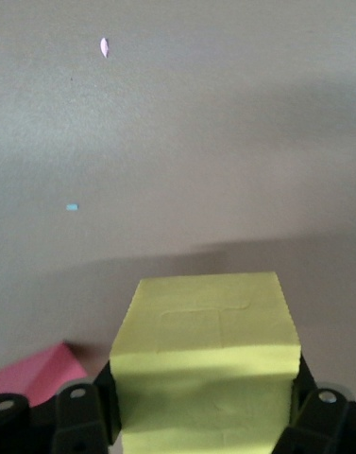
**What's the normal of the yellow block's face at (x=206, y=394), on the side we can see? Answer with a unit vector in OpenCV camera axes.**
[-0.05, 0.27, -0.96]

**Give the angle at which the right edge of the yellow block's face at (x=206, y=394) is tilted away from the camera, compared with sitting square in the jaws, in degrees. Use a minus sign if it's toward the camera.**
5

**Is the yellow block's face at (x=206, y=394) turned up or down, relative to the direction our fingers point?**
Down

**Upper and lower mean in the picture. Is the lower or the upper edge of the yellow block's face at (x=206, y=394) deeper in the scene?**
Lower

